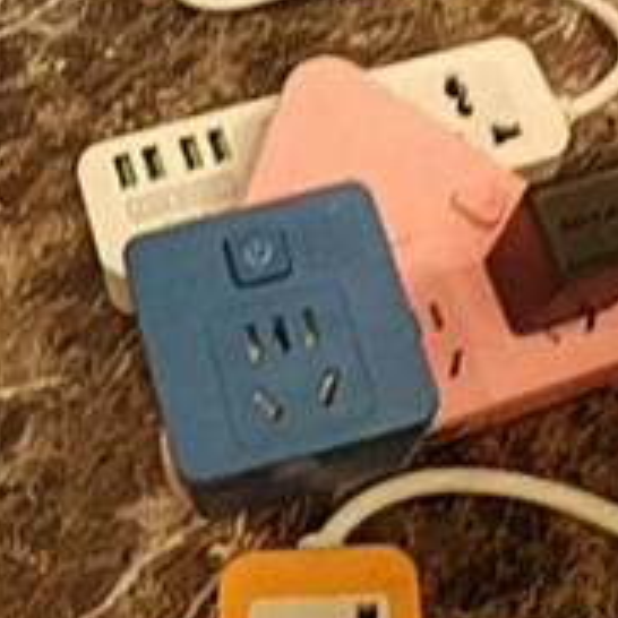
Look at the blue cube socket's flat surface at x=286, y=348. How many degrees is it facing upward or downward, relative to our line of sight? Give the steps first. Normal (right, down, forward): (0.02, -0.31, -0.95)
Result: 16° up
